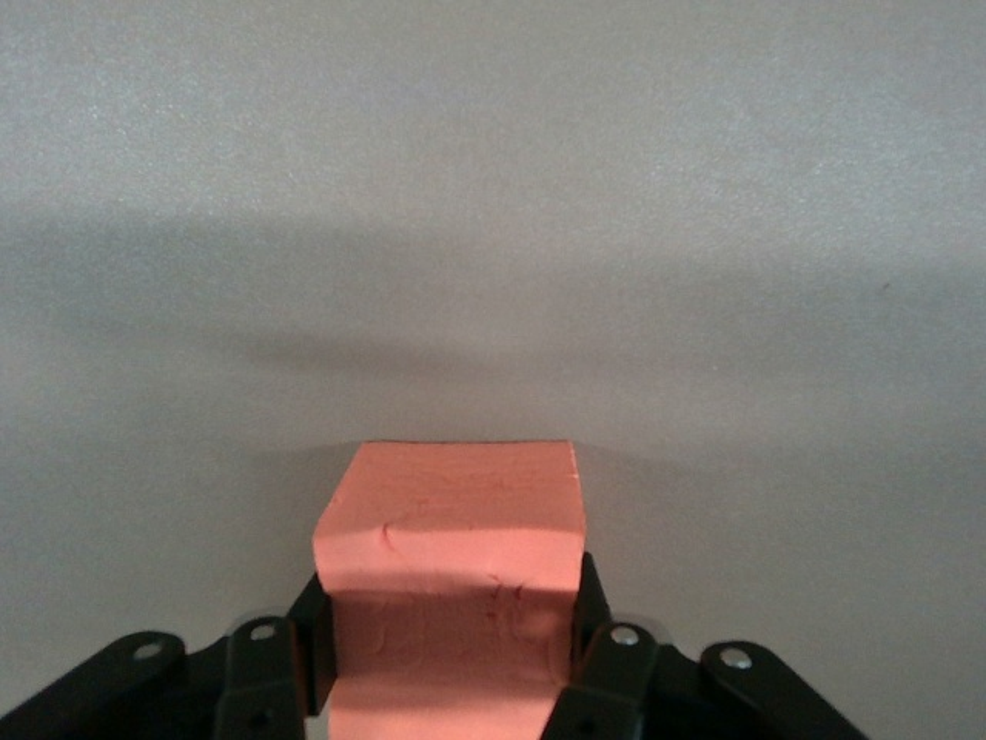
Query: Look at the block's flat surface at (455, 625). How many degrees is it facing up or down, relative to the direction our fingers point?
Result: Down by 7°.
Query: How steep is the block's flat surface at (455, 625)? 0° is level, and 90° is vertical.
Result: 3°.
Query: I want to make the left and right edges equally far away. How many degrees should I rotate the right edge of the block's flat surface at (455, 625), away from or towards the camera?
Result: Turn it away from the camera by 3°.
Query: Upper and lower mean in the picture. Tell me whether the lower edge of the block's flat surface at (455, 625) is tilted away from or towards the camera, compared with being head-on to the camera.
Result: Away from the camera.
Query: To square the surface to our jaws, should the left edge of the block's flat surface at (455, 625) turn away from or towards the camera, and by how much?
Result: Turn it away from the camera by 1°.
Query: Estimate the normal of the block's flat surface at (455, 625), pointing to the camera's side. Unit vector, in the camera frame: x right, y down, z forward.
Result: (0.01, 0.19, -0.98)
